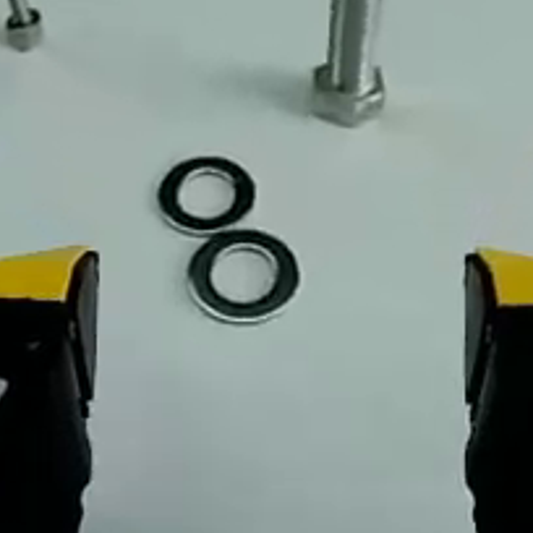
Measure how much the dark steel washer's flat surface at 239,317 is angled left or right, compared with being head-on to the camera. Left by 3 deg.
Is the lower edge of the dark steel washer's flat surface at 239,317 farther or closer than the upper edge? Closer.
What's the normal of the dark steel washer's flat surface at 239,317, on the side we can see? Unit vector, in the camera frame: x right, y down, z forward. [-0.01, -0.50, -0.87]
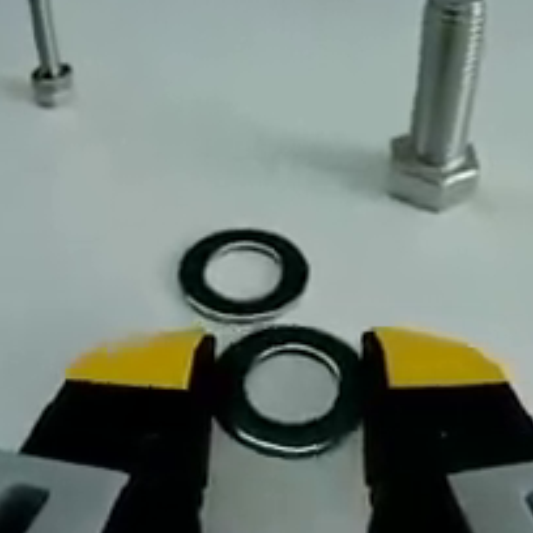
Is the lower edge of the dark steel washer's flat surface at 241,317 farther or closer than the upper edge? Closer.
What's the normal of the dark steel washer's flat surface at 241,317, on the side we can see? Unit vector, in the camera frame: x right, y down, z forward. [0.00, -0.72, -0.69]
